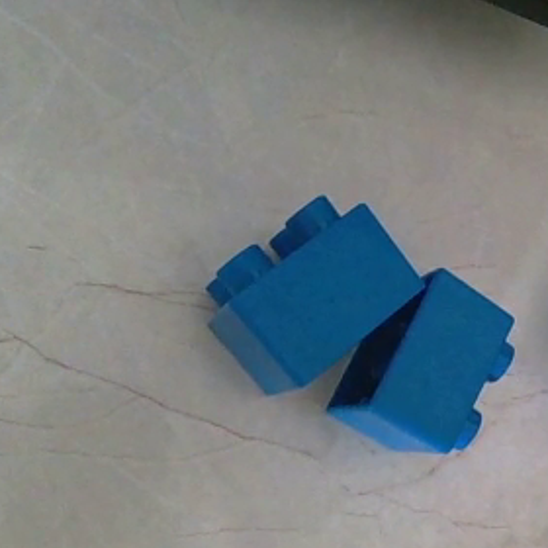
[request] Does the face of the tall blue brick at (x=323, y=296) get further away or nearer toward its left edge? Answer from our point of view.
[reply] Nearer
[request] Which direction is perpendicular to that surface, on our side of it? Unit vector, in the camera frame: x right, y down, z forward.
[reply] x=0.17, y=-0.18, z=-0.97
